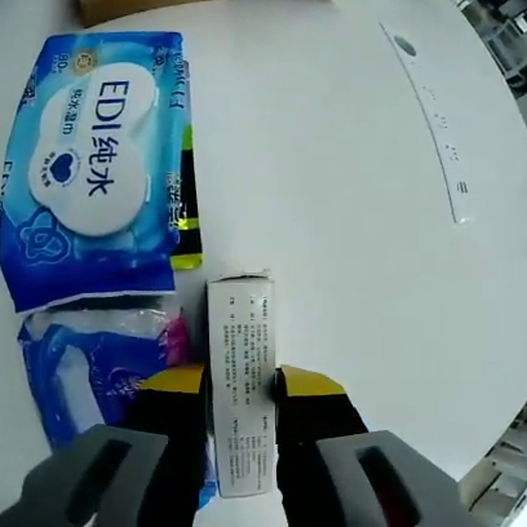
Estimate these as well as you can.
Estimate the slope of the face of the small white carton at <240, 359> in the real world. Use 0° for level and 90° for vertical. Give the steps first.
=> Normal (right, down, forward): (0.20, -0.22, -0.96)
Up: (0.29, -0.04, -0.96)
Result: 12°
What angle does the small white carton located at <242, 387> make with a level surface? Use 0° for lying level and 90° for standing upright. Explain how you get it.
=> Ends: lower <246, 496>; upper <239, 275>
Axis, upper to lower (right, down, forward): (0.05, 0.99, -0.16)
Up: (0.29, -0.04, -0.96)
Result: 7°
